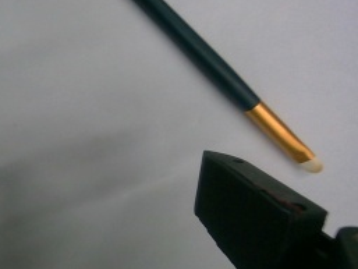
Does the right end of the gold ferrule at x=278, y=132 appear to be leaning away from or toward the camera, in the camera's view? away
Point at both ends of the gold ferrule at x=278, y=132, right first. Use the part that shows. x=307, y=160 and x=252, y=107
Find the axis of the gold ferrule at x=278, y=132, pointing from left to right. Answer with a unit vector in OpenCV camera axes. [0.67, 0.64, 0.37]
